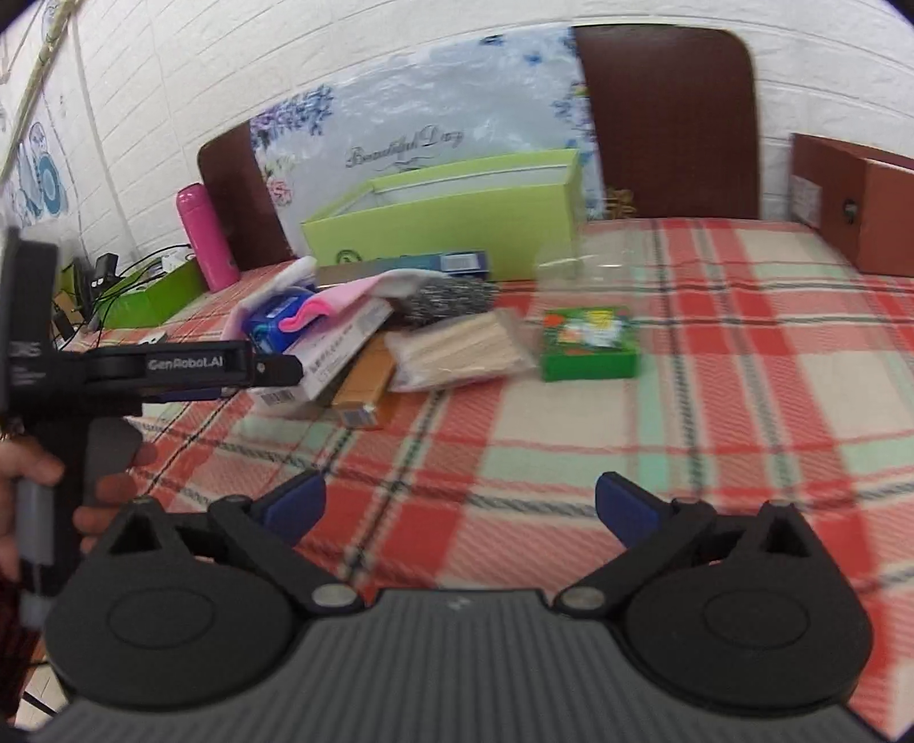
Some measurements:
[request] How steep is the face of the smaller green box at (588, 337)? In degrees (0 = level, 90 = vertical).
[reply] 1°
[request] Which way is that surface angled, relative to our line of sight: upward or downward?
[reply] upward
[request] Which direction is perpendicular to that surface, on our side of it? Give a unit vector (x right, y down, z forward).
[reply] x=-0.20, y=-0.77, z=-0.60
